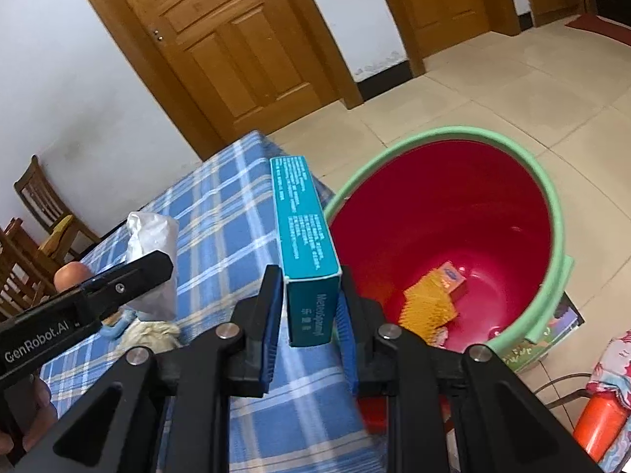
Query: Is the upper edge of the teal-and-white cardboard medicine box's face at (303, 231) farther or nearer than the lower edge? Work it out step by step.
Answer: Normal (right, down, forward): (0.00, -0.76, -0.66)
Result: farther
